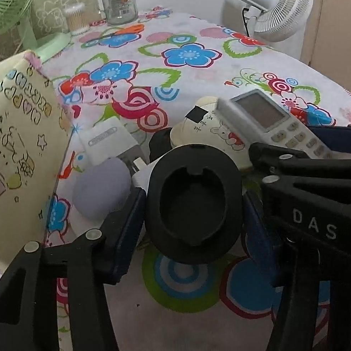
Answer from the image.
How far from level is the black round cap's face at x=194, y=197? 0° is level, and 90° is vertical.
5°
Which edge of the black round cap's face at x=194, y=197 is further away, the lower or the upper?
The upper edge
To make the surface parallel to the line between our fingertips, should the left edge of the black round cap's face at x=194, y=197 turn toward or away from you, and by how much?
Turn it 1° away from me
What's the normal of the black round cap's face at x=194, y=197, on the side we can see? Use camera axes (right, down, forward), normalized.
x=-0.03, y=-0.52, z=-0.86
